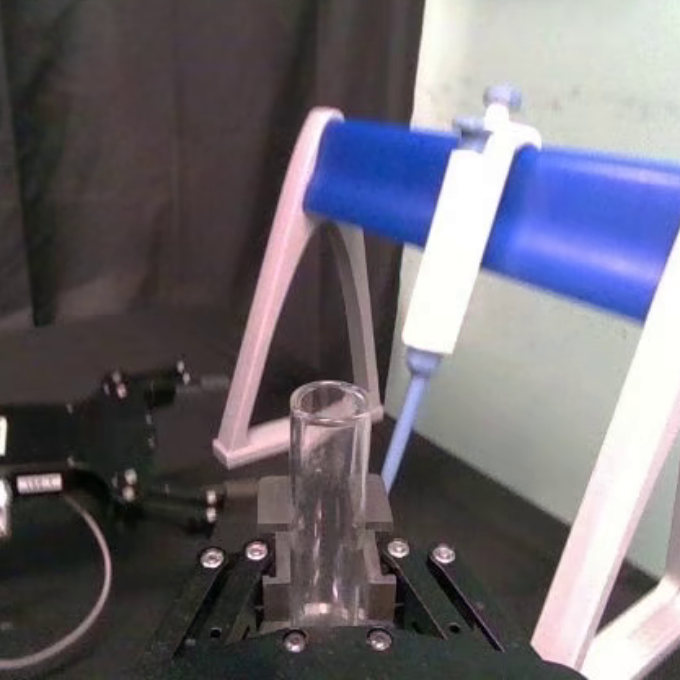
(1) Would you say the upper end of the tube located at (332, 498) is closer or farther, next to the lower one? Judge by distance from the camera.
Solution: Closer.
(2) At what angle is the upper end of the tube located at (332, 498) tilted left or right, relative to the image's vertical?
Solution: Right by 2°.
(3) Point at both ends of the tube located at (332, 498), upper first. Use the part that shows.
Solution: (336, 382) and (327, 626)
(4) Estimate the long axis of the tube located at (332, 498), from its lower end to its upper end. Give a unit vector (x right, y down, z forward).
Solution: [0.04, -0.97, -0.23]
